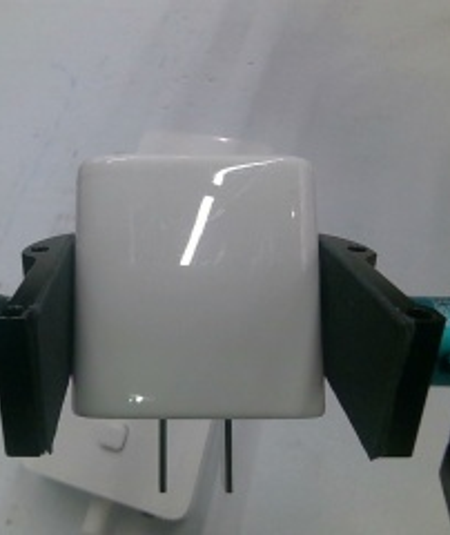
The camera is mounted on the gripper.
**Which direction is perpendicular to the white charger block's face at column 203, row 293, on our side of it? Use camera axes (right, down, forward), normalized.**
x=0.11, y=-0.17, z=-0.98

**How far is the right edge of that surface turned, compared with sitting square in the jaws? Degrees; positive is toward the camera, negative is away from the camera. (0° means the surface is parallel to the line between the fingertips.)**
2

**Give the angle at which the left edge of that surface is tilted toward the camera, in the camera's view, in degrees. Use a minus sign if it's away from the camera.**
4

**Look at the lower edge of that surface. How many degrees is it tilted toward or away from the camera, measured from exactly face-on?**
7° toward

